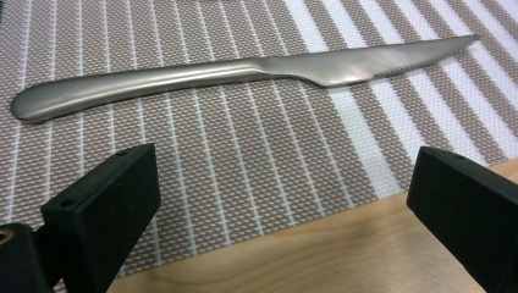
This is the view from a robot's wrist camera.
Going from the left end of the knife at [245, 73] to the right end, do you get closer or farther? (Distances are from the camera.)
Farther.

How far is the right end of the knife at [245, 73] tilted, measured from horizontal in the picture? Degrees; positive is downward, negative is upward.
-6

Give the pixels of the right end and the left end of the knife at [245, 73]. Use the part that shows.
[476, 51] and [6, 97]

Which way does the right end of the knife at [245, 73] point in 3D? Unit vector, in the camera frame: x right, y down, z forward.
[0.98, -0.13, 0.13]

